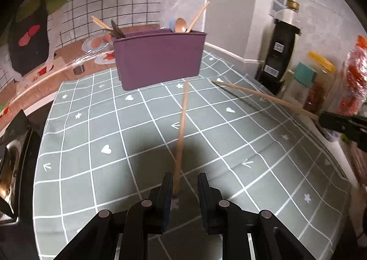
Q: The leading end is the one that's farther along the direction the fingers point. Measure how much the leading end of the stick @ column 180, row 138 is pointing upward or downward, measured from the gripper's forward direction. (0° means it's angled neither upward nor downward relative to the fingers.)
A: up by 34 degrees
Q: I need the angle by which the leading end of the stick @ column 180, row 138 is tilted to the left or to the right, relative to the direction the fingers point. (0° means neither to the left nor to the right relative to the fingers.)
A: right by 5 degrees
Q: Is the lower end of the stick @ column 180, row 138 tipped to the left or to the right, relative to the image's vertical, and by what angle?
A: left by 6 degrees
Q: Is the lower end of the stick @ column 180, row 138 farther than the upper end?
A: nope
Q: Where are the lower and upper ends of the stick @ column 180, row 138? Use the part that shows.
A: column 174, row 195 and column 187, row 81
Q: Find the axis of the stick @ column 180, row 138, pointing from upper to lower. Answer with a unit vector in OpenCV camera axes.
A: [-0.07, 0.71, -0.70]
